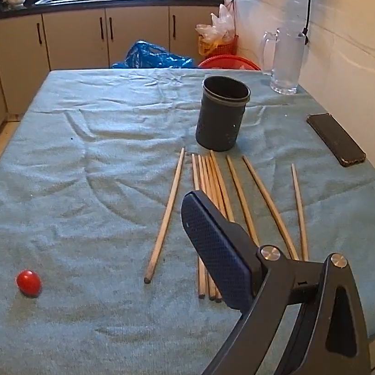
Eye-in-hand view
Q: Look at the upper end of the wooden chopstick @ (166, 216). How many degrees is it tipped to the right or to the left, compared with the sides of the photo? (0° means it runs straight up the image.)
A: 16° right
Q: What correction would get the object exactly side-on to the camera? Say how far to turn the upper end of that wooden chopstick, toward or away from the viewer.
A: Turn it 43° toward the viewer
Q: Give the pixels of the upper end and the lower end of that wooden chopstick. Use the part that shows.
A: (183, 147) and (145, 283)
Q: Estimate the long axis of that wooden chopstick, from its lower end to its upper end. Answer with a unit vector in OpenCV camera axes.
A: (0.12, -0.67, 0.73)
